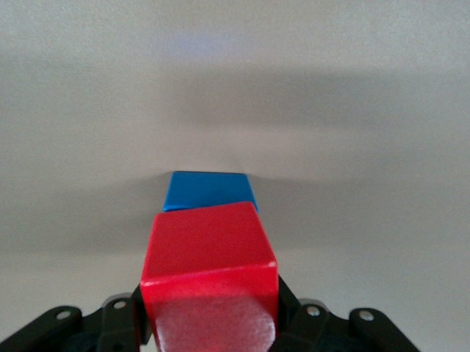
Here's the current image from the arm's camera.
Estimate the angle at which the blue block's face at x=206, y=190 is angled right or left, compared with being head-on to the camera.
5 deg right
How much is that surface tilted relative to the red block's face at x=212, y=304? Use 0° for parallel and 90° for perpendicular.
76 deg
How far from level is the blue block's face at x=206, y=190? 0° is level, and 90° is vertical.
83 deg
